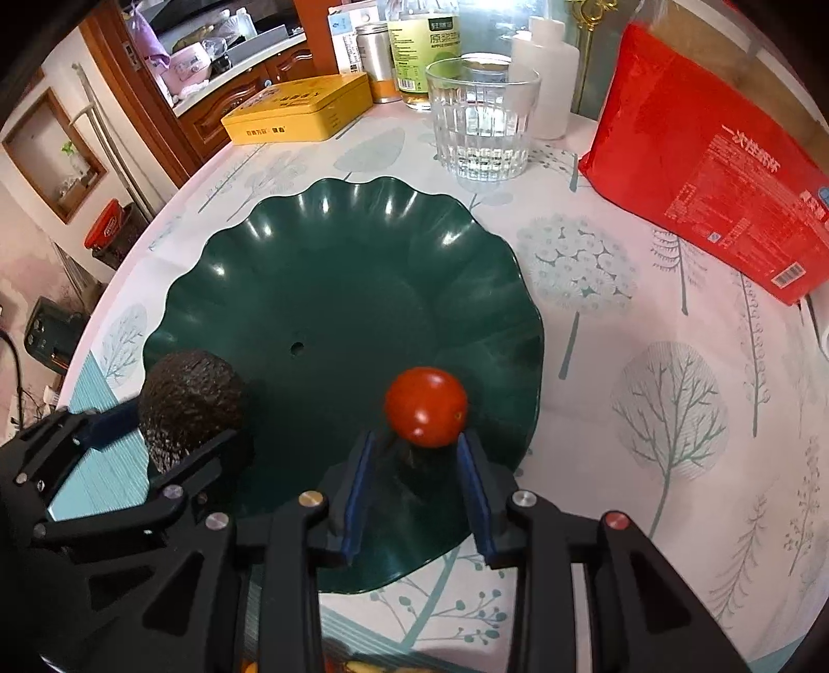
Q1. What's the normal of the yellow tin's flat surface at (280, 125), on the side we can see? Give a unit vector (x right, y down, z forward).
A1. x=-0.45, y=0.80, z=-0.40

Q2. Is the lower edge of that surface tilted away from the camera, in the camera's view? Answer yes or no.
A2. yes

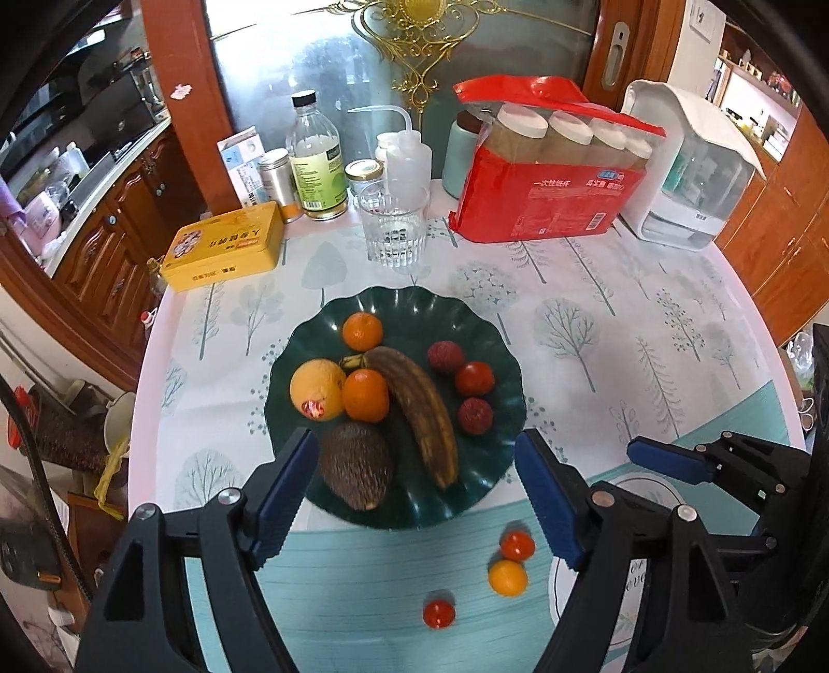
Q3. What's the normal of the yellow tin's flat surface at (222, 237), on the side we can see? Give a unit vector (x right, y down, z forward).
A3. x=0.02, y=-0.51, z=-0.86

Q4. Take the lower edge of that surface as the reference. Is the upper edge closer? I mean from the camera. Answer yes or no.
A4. no

